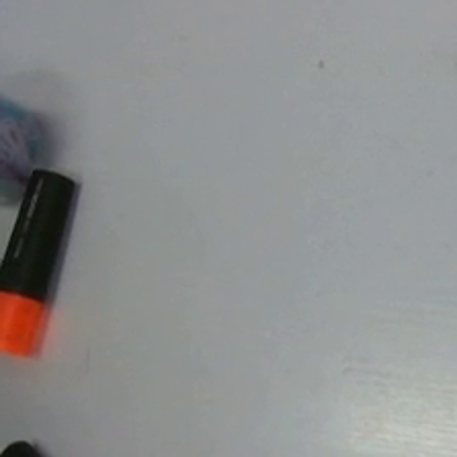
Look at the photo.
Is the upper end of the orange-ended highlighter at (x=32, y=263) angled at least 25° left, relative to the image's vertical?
no
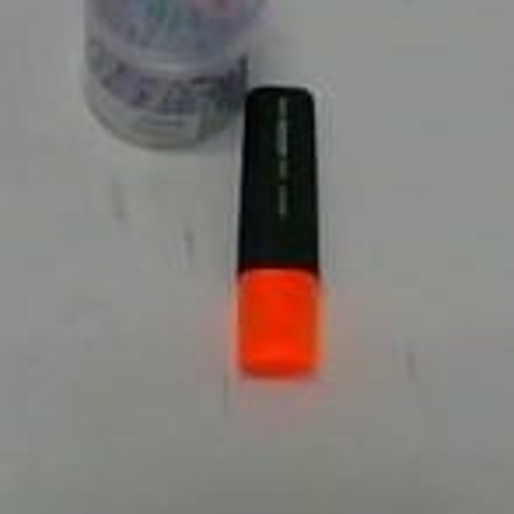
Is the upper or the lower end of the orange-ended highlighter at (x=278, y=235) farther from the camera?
upper
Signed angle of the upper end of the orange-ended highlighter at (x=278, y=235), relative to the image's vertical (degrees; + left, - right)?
0
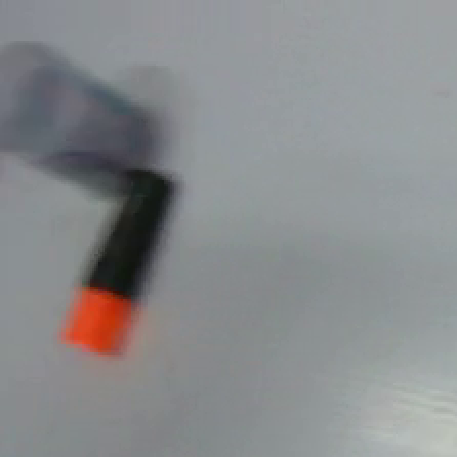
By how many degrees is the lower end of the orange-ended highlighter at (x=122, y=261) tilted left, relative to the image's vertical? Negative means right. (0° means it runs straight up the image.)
22
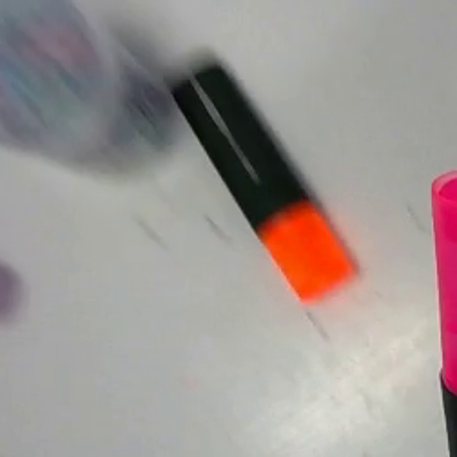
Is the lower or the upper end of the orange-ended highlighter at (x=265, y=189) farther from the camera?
upper
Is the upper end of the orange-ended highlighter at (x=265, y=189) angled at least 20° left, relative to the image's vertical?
yes
